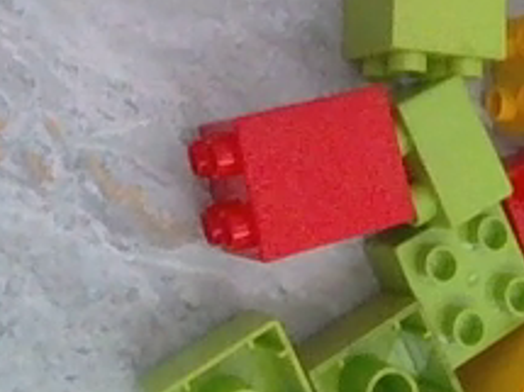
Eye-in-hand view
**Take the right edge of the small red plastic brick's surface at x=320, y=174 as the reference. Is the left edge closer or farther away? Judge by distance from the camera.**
Closer.

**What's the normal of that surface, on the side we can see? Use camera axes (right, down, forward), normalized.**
(0.30, 0.02, -0.95)

